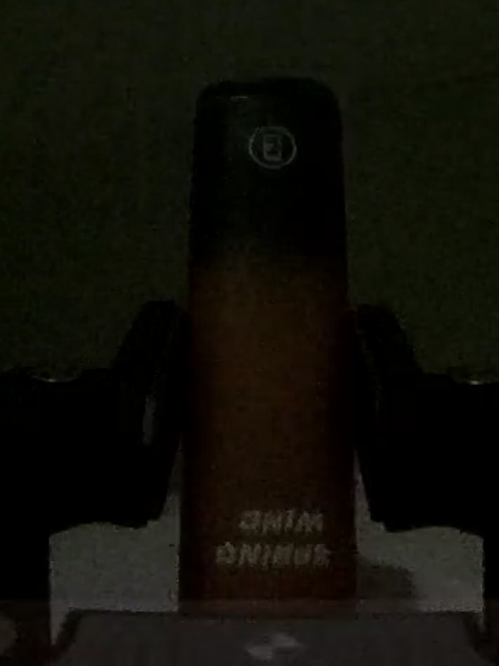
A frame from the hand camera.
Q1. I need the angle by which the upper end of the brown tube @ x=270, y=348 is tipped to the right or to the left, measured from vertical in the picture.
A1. 0 degrees

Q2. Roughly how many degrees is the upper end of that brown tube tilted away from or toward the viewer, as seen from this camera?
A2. 24 degrees away from the viewer

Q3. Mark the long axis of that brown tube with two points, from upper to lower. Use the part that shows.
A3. x=269, y=80 and x=271, y=613

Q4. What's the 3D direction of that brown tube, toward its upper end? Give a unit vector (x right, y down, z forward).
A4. (0.01, -0.92, 0.40)

